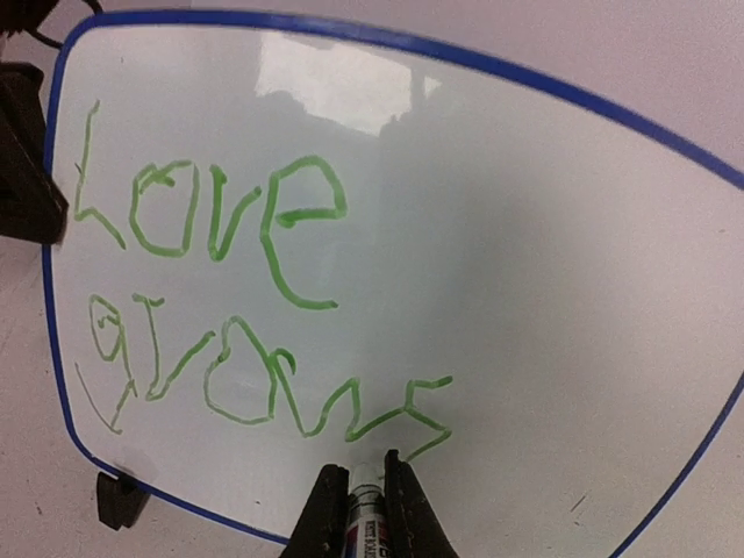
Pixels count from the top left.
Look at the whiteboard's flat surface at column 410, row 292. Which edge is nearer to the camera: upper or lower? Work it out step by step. Normal (right, down, forward): [-0.05, 0.28, -0.96]
Result: the upper edge
